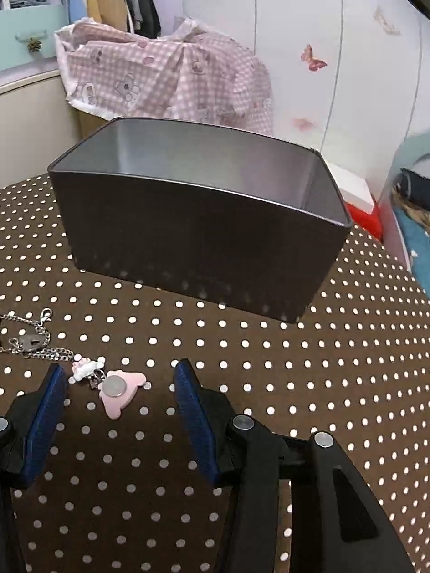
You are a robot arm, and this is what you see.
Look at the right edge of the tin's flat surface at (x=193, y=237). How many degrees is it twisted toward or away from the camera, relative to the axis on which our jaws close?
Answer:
22 degrees toward the camera
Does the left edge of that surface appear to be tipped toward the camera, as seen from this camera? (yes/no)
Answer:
no
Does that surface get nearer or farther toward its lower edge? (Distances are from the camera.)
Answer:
farther
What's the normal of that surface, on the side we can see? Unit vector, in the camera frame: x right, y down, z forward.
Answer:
x=-0.17, y=0.73, z=-0.67
